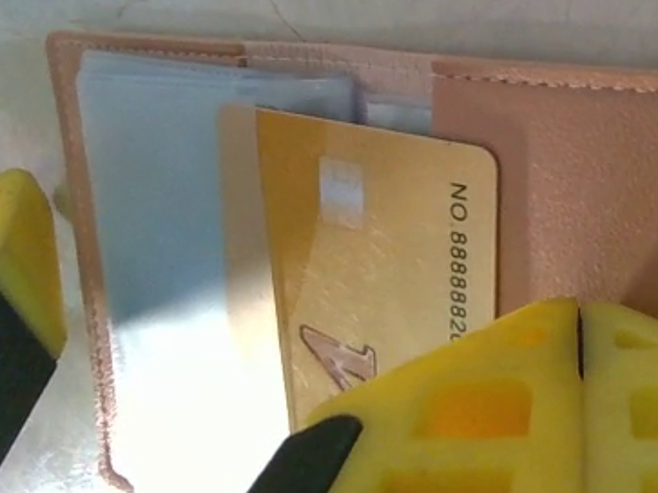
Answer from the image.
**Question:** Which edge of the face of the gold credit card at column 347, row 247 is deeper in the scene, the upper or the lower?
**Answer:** lower

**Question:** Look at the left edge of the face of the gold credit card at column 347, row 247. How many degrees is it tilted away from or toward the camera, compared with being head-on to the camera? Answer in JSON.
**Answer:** {"direction": "away", "degrees": 46}

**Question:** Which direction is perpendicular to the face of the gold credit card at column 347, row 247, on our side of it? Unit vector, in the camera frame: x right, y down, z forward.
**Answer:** (-0.69, 0.34, -0.64)

